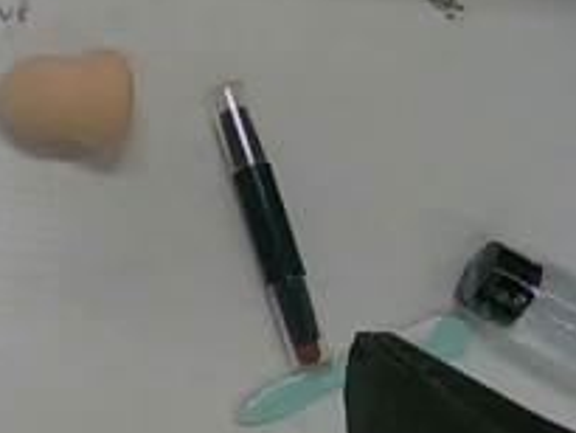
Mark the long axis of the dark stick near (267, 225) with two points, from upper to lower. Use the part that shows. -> (222, 85) and (311, 366)
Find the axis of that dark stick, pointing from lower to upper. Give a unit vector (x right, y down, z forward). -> [-0.30, -0.94, 0.18]
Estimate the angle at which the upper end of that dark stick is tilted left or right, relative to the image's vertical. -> Left by 18 degrees
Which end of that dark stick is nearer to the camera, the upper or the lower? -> Lower
